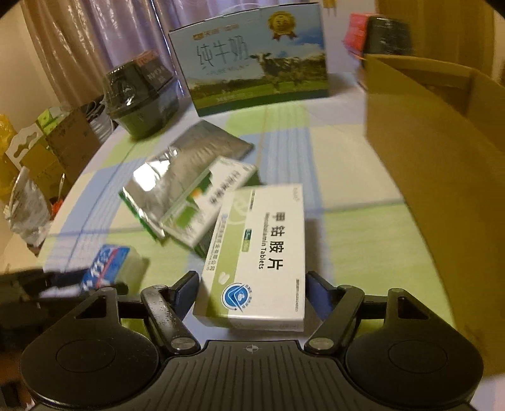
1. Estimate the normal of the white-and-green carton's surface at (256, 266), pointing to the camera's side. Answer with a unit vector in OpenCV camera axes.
[-0.11, -0.72, -0.69]
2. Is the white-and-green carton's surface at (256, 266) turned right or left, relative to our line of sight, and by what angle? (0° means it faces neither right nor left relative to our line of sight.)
7 degrees left.
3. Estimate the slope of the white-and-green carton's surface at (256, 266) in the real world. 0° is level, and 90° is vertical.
6 degrees.
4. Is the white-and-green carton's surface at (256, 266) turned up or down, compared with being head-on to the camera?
Up.
